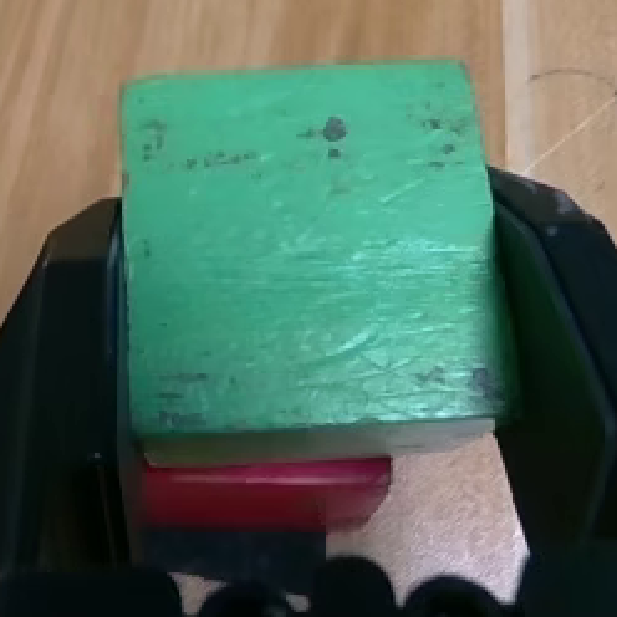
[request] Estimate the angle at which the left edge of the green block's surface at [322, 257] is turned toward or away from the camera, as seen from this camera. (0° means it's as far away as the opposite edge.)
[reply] Toward by 3 deg
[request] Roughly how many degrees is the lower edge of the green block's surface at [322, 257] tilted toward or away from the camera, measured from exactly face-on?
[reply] Toward by 18 deg
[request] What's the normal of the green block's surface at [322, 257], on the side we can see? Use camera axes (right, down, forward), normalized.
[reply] (0.04, -0.25, -0.97)
